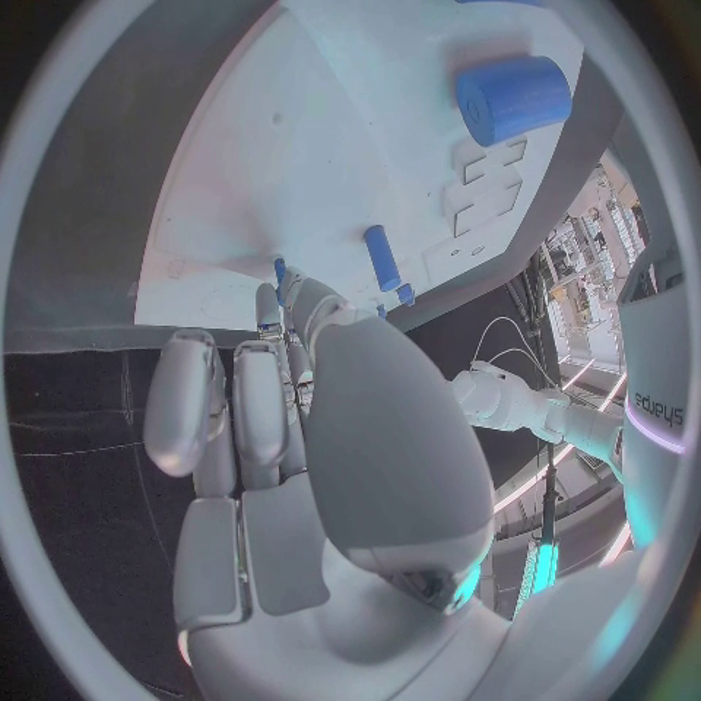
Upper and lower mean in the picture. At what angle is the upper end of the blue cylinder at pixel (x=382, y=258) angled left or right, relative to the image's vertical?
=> 19° left
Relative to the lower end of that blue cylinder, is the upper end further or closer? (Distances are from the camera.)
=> Further
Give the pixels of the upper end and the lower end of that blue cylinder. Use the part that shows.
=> (x=371, y=227) and (x=393, y=289)
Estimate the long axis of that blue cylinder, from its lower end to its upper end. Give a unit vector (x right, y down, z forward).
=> [-0.30, -0.94, 0.18]
